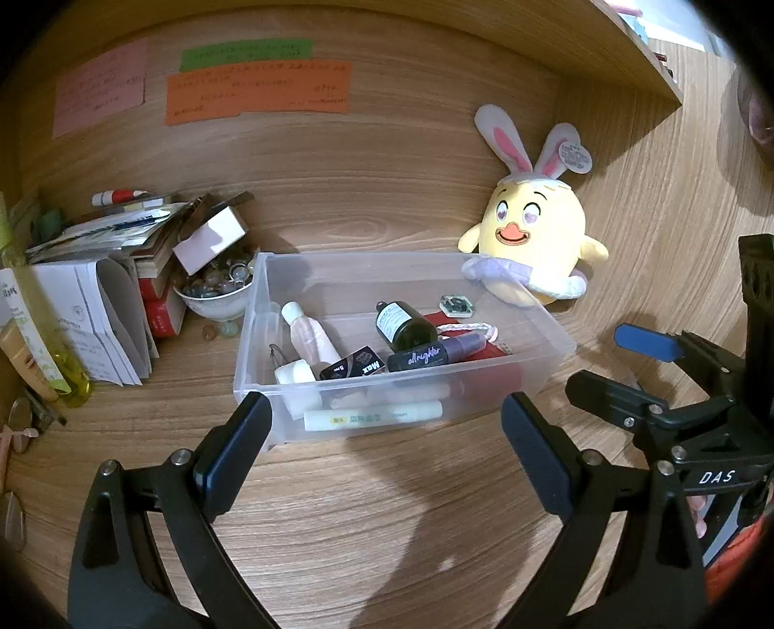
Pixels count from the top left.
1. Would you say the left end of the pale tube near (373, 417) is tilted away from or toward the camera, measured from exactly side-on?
toward the camera
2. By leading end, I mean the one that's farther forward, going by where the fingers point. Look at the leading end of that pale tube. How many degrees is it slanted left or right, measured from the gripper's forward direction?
73° right
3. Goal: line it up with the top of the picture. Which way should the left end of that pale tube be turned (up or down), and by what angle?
turn it 6° up
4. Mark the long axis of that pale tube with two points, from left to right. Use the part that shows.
(304, 422) and (442, 408)
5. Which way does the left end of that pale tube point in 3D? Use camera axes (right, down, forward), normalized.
[-0.95, 0.01, -0.32]
